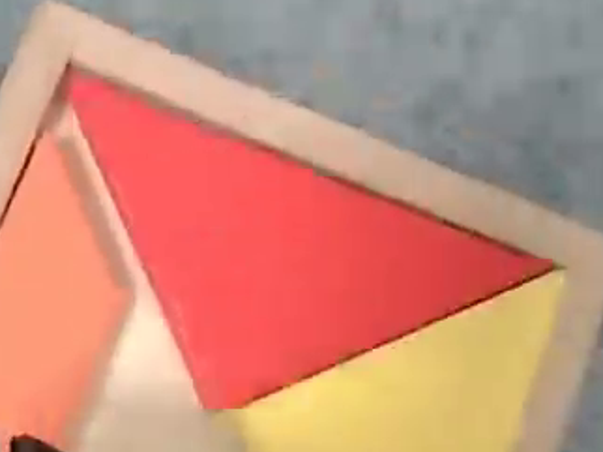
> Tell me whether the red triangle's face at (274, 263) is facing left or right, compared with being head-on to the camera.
Right
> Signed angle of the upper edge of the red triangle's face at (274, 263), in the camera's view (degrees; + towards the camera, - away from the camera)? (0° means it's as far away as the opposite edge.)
-11
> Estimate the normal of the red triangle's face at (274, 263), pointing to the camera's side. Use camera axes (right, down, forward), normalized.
[0.31, -0.22, -0.92]
